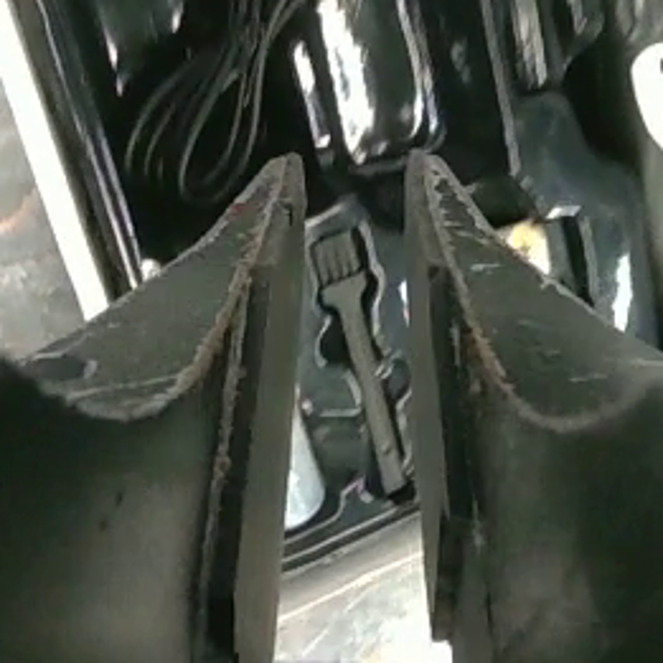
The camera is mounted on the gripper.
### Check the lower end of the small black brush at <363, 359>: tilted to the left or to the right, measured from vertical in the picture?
To the right

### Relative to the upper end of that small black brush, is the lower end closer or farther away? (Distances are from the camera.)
Farther away

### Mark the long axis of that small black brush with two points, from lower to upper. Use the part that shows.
<398, 492> and <330, 235>

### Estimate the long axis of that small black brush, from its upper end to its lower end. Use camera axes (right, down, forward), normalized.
x=0.24, y=0.84, z=0.49

